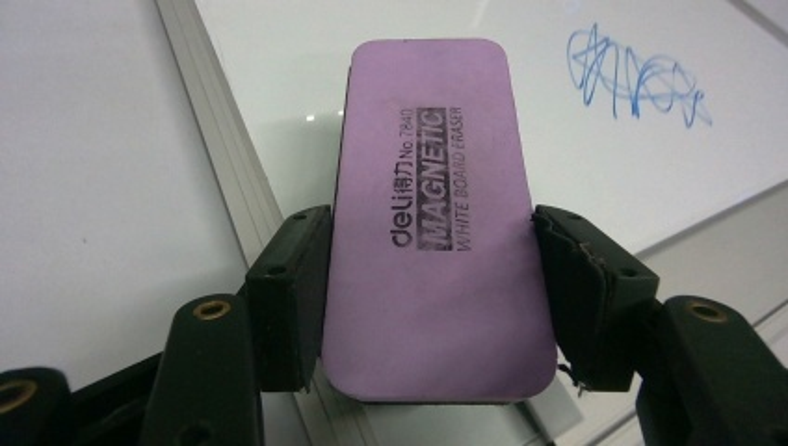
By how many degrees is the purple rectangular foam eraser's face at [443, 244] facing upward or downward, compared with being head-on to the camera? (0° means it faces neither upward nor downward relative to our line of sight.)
Up by 22°.

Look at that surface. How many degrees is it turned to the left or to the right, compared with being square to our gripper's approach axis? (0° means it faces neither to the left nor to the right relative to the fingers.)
Right by 1°.

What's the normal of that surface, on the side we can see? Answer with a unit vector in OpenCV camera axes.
x=0.01, y=-0.42, z=-0.91

